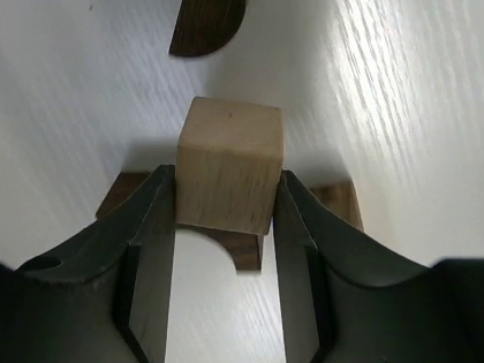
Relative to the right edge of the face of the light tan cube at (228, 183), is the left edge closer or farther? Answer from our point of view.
farther
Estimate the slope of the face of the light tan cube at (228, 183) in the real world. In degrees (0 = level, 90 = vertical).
10°
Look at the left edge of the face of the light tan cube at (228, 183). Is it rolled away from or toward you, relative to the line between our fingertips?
away
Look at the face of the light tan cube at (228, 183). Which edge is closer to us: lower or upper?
upper
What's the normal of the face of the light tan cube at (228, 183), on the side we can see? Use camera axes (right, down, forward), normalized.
x=-0.14, y=0.41, z=-0.90
